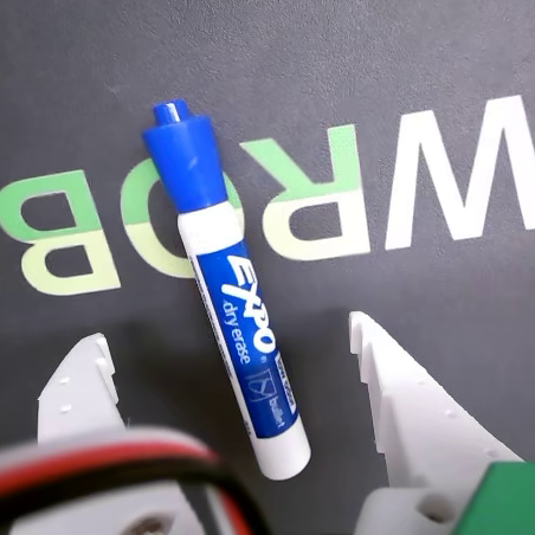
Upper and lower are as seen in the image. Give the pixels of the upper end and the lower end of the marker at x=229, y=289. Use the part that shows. x=165, y=103 and x=292, y=477
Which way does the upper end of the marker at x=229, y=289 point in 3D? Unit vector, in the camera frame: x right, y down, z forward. x=-0.28, y=-0.92, z=-0.26
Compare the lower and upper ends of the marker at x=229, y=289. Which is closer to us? upper
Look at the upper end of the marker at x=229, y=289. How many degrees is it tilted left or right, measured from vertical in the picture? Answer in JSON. {"direction": "left", "degrees": 19}
